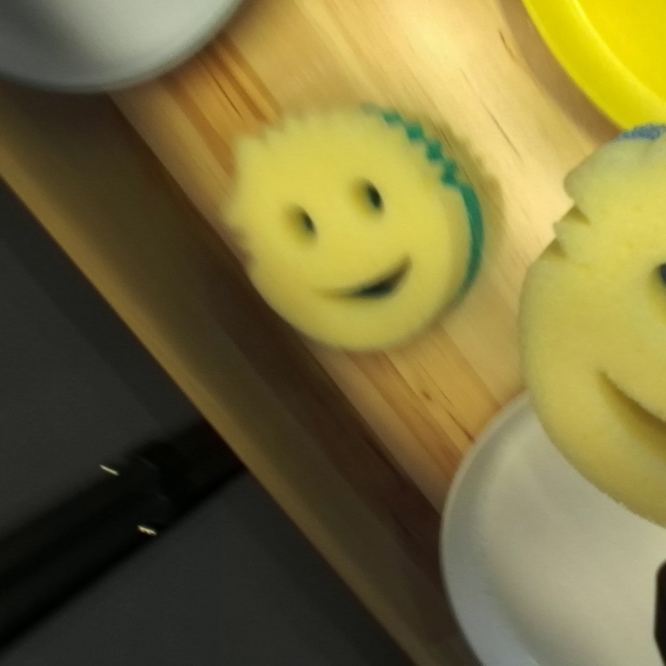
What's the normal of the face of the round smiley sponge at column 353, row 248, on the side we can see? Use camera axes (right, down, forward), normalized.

x=-0.47, y=0.32, z=-0.82

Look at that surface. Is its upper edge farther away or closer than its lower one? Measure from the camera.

closer

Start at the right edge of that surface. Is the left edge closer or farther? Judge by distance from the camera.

farther

